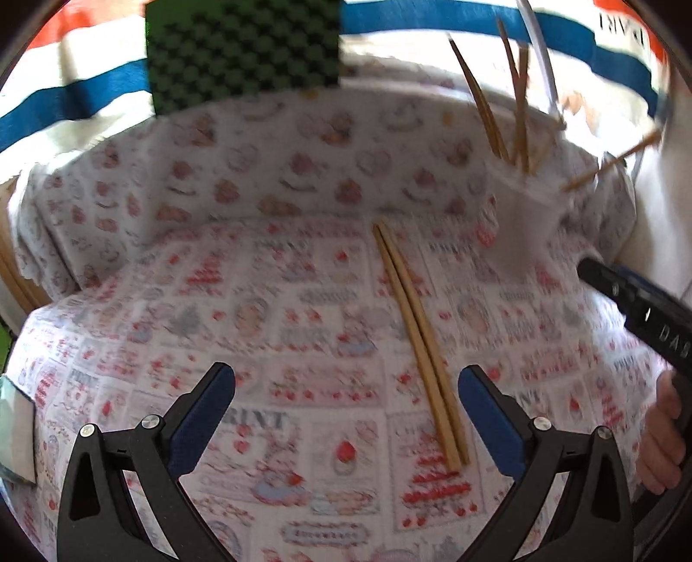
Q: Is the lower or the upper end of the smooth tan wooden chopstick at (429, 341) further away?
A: Upper
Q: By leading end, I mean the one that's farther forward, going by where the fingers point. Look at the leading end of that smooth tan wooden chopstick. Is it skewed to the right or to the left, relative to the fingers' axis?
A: Left
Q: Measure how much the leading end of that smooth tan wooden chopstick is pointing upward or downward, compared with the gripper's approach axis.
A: Up by 32°
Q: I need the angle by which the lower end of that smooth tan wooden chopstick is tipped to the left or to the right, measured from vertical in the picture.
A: Right by 20°
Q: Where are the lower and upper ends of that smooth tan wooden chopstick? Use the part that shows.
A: (468, 464) and (380, 220)
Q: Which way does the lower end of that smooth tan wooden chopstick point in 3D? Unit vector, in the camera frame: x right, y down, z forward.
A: [0.14, 0.71, -0.69]
